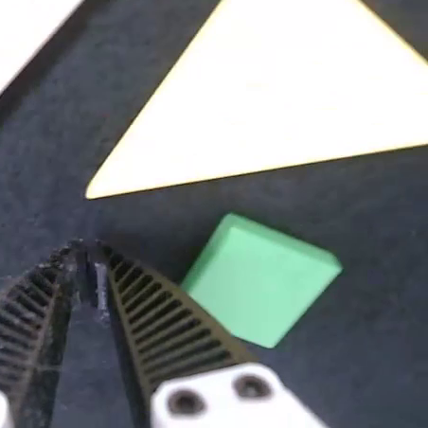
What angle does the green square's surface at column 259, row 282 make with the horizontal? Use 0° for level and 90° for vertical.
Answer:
2°
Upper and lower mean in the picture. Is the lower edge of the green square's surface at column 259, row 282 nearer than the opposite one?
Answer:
no
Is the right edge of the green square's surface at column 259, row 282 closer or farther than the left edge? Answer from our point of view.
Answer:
farther
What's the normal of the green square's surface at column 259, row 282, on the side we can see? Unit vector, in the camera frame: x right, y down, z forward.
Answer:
[0.14, 0.49, -0.86]
